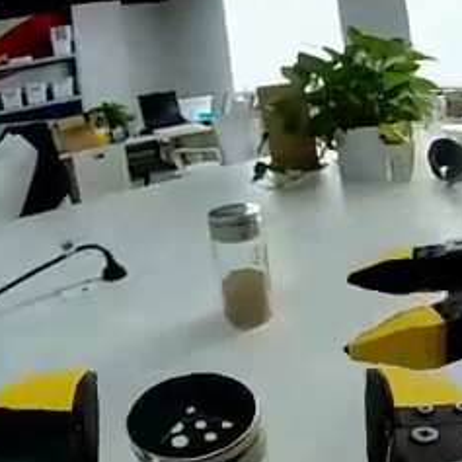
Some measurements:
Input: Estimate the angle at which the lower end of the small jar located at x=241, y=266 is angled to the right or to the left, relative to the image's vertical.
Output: 10° right
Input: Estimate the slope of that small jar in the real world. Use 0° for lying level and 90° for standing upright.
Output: 88°
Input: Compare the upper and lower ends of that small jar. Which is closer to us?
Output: upper
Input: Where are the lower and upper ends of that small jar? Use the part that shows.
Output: x=252, y=328 and x=231, y=203
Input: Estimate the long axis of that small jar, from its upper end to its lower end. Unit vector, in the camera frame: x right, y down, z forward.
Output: [0.16, 0.93, 0.32]
